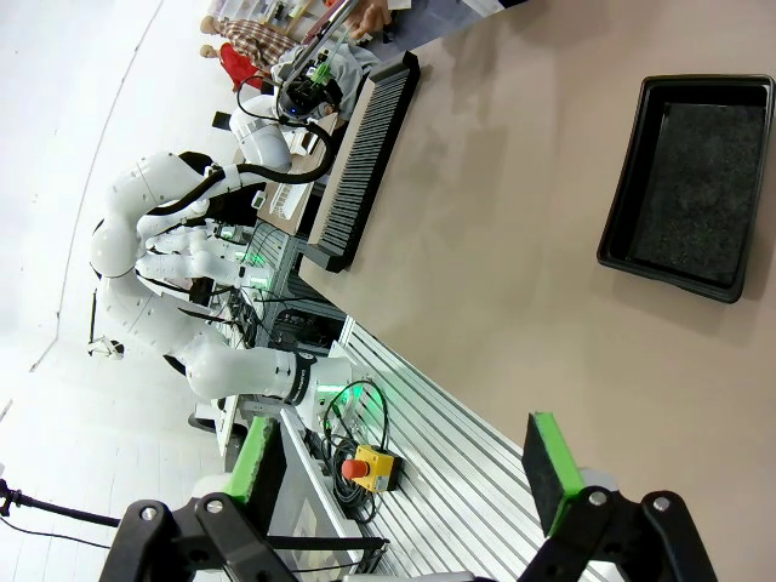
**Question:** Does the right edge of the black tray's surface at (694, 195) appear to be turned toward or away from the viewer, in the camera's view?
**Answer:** toward the viewer

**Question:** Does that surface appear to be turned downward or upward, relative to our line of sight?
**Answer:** upward

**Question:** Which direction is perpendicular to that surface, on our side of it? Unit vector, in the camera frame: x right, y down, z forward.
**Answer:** x=-0.85, y=-0.27, z=-0.45

